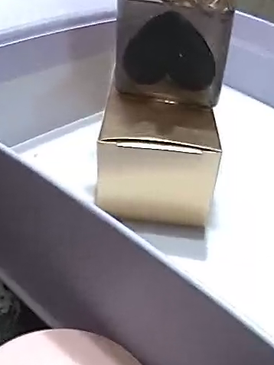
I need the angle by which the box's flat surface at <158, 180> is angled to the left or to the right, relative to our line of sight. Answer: 0 degrees
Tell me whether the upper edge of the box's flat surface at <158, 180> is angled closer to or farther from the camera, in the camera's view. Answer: closer
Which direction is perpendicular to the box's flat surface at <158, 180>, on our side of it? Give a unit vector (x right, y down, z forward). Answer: (-0.04, 0.53, -0.85)
